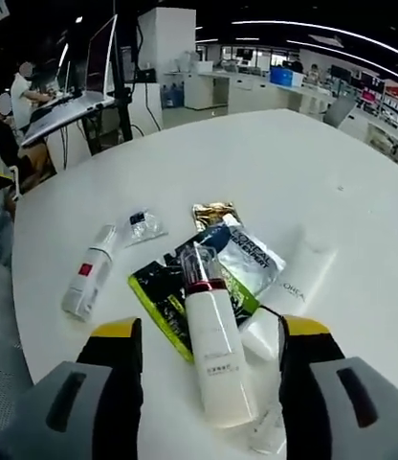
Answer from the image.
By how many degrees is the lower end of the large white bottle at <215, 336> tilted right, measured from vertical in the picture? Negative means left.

14

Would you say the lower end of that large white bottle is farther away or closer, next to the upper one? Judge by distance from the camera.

Closer

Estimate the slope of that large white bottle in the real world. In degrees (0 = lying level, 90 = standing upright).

2°

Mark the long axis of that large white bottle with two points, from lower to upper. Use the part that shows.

<238, 425> and <194, 244>

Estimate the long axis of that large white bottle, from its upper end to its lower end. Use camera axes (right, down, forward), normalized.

[0.17, 0.70, -0.69]

